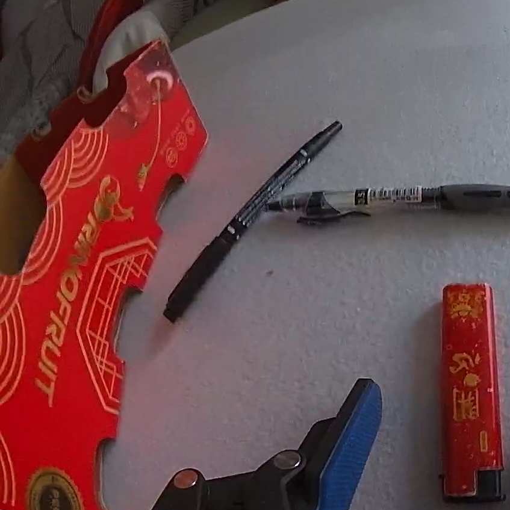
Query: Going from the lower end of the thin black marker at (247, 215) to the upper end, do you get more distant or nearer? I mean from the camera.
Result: more distant
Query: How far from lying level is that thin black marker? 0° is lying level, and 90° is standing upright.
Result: 1 deg
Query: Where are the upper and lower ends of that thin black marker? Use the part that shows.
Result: (340, 122) and (168, 319)
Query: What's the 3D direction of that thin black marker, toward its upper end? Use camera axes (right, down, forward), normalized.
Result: [0.63, -0.75, 0.19]
